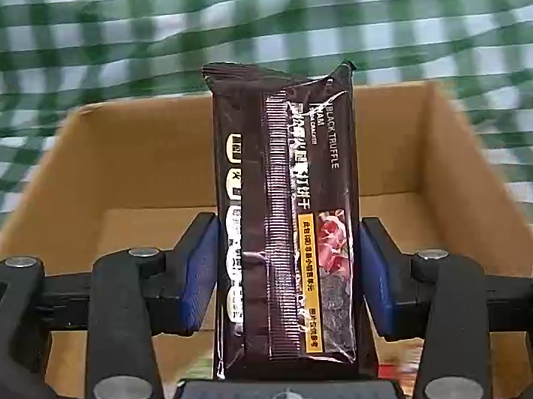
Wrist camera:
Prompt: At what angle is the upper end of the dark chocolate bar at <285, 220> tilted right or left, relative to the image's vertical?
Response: 3 degrees left

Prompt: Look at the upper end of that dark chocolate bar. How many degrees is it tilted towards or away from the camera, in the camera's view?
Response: 12 degrees away

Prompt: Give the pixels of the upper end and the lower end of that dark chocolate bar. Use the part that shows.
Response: <276, 59> and <295, 380>

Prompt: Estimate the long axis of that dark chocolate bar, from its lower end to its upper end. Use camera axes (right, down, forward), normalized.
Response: (-0.05, -0.97, 0.24)

